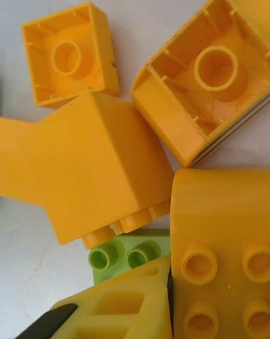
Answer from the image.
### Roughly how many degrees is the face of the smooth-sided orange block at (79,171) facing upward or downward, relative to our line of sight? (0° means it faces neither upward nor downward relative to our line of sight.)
5° down.

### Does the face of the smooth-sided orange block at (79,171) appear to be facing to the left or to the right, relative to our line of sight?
Left.

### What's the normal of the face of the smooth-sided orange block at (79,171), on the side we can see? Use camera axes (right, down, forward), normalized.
(-0.56, 0.06, -0.83)

